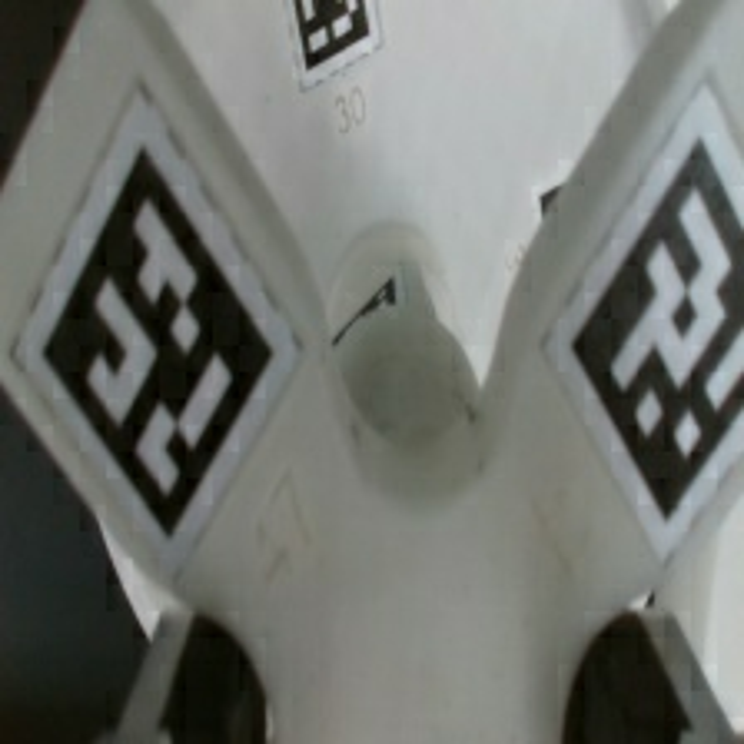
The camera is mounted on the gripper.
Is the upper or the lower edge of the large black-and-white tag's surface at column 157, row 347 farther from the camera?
the lower edge
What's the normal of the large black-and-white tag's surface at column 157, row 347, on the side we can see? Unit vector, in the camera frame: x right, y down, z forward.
x=0.02, y=0.37, z=-0.93
